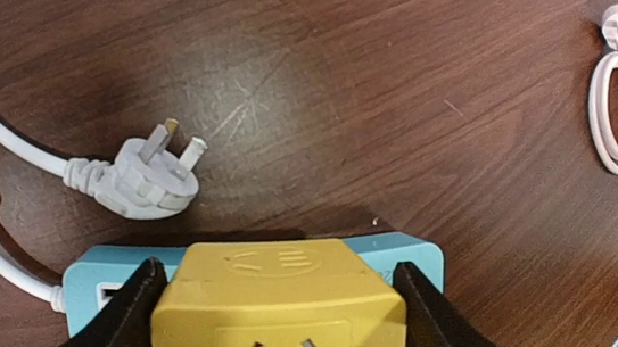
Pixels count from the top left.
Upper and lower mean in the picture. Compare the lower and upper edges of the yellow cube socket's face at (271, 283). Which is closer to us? The lower edge.
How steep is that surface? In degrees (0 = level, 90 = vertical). 87°.
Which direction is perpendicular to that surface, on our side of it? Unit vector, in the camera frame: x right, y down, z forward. x=-0.03, y=-0.99, z=-0.12
